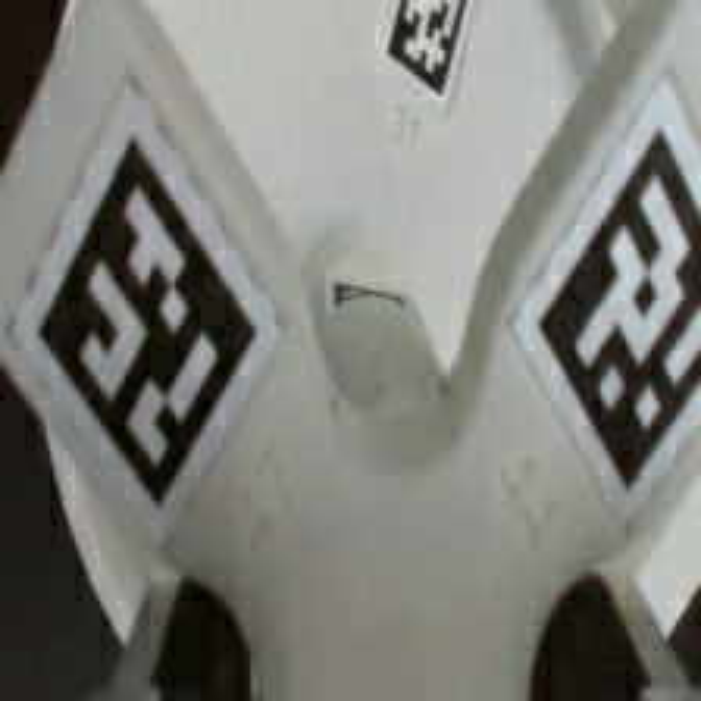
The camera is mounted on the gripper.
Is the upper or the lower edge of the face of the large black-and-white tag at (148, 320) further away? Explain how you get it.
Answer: Normal (right, down, forward): (0.03, 0.36, -0.93)
Result: the lower edge
